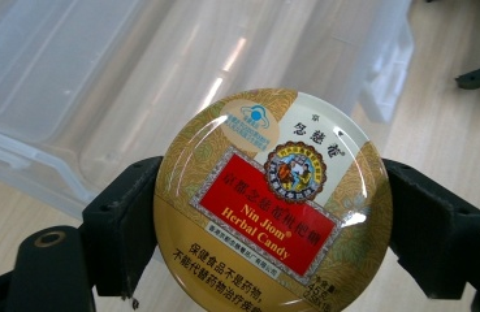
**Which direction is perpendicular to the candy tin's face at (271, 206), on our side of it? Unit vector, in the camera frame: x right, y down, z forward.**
(-0.01, -0.08, -1.00)

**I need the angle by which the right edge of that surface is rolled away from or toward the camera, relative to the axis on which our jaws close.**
0°

